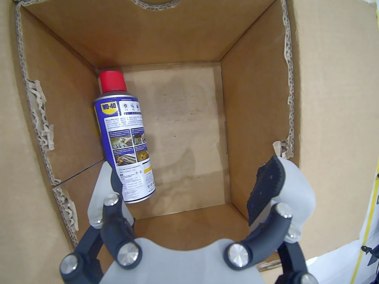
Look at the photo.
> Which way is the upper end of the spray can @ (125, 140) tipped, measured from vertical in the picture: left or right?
Left.
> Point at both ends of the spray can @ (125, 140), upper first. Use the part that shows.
(107, 71) and (142, 201)
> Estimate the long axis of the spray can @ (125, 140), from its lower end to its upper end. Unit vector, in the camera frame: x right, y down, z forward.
(-0.18, -0.98, -0.13)
